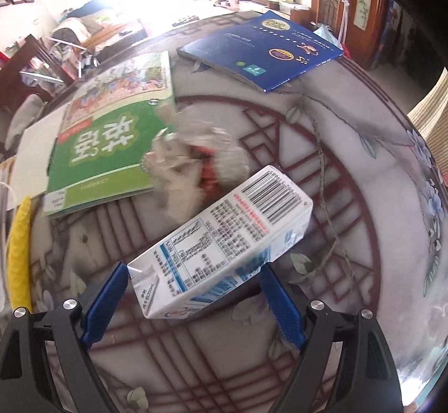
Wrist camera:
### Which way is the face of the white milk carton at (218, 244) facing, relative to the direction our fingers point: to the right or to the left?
Left.

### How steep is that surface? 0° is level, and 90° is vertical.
14 degrees.

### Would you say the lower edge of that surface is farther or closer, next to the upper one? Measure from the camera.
Closer.

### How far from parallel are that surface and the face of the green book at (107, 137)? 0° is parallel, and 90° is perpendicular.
15 degrees.

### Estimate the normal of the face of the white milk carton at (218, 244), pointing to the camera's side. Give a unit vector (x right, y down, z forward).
(-0.21, -0.45, -0.87)

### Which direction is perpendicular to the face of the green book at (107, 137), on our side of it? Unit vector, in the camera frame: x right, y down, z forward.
(-0.03, -0.29, -0.96)

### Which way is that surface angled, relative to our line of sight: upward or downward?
Up.

